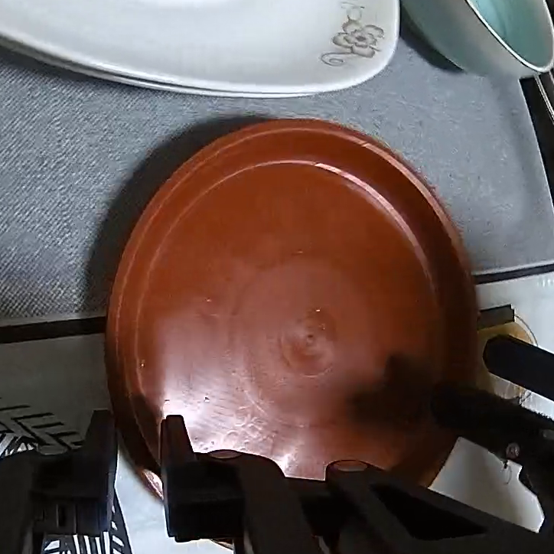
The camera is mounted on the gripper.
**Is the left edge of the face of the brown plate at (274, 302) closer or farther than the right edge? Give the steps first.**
Normal (right, down, forward): (0.57, -0.05, -0.82)
Result: closer

